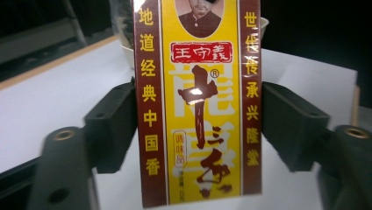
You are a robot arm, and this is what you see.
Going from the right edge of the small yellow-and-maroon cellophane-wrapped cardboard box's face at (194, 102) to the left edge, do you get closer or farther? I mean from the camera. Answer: closer
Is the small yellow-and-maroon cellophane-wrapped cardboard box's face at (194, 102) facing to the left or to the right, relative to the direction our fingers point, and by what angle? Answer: to the right by 6°
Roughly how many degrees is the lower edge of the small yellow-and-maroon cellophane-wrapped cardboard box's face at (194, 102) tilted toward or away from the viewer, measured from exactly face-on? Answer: 0°
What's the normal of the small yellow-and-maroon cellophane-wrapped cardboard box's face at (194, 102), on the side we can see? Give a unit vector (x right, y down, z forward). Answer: x=0.10, y=0.01, z=-0.99
